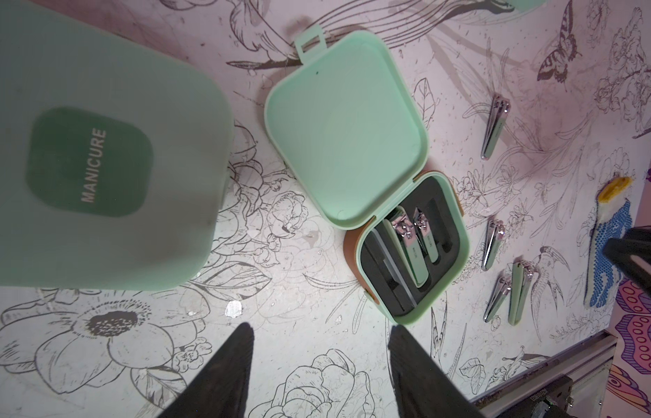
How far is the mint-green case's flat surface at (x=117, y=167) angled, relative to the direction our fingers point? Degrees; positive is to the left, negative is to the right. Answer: -24
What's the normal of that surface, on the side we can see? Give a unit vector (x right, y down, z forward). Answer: x=0.41, y=0.18, z=-0.90
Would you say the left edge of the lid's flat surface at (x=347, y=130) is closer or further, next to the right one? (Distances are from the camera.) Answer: Closer
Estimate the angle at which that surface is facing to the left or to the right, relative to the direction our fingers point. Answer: 24 degrees right
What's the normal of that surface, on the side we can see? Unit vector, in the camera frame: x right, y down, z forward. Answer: x=0.41, y=0.18, z=-0.89
